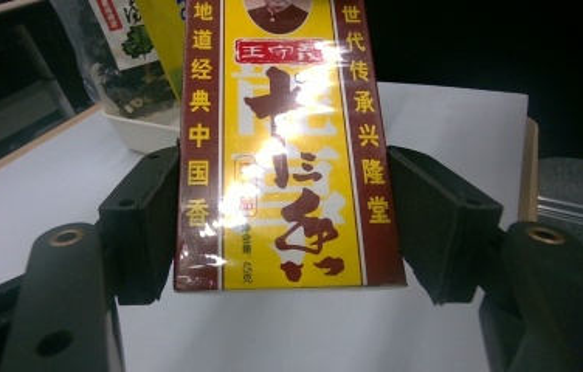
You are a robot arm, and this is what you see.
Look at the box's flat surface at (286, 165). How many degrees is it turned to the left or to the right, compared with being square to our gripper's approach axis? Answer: 4° right
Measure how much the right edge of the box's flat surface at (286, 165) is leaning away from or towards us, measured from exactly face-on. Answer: 8° away
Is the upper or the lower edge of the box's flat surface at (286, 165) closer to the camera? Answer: Lower
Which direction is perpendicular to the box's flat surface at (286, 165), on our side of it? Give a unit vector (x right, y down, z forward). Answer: x=0.14, y=-0.33, z=-0.94
